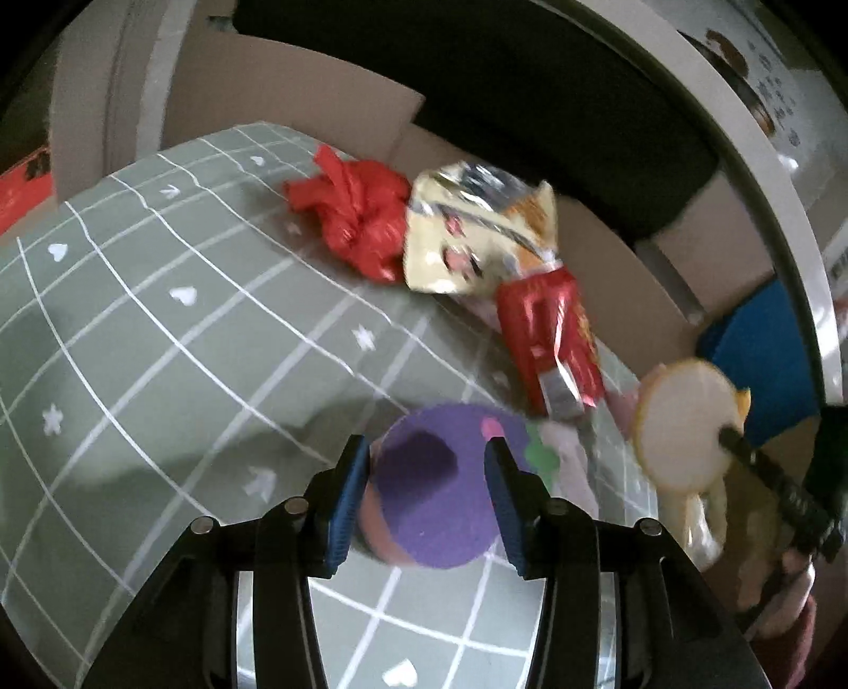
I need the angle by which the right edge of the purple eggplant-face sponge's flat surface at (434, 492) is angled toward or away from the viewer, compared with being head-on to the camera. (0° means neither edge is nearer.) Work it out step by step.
Normal (right, down, forward): (0.49, -0.54, -0.69)
Result: 32 degrees away
